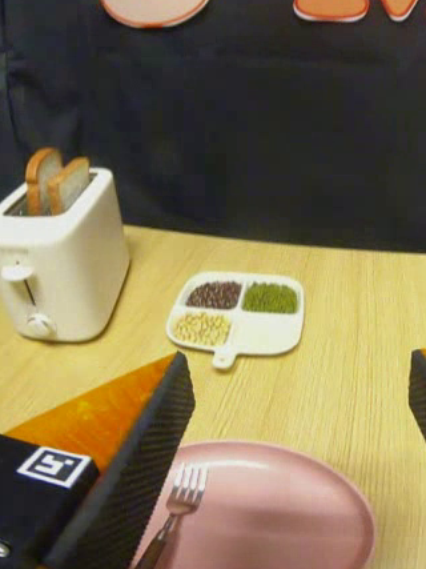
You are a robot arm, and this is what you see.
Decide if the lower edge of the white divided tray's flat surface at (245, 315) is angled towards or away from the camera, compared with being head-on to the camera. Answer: towards the camera
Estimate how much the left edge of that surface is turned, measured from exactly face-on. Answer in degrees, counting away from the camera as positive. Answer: 4
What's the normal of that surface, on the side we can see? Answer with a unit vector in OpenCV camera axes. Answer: [-0.08, -0.80, -0.60]
